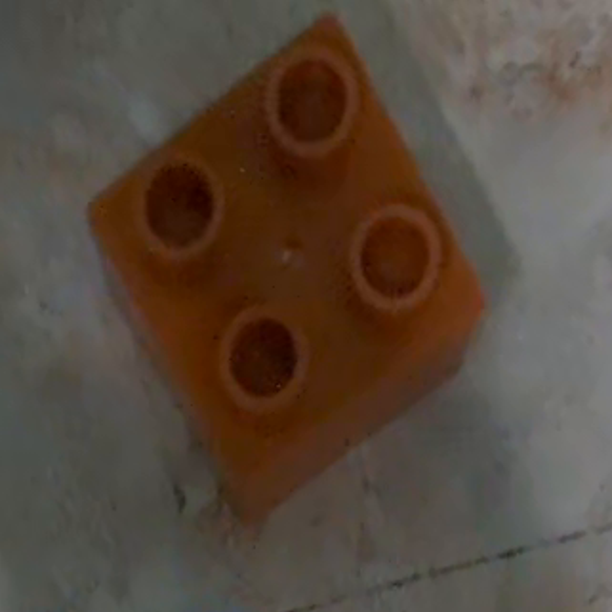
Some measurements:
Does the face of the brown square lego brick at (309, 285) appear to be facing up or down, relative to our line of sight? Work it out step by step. Normal (right, down, forward): [0.03, -0.28, -0.96]
Result: Up
